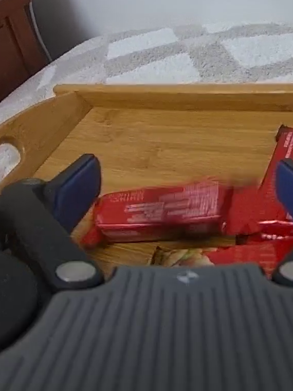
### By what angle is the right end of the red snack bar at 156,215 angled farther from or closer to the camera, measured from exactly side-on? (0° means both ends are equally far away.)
Closer by 19°.

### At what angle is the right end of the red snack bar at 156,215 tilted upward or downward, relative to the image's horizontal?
Up by 8°.

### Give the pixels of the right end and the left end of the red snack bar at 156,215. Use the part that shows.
233,202 and 78,223

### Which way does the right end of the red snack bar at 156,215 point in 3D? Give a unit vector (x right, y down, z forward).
x=0.93, y=-0.15, z=-0.33

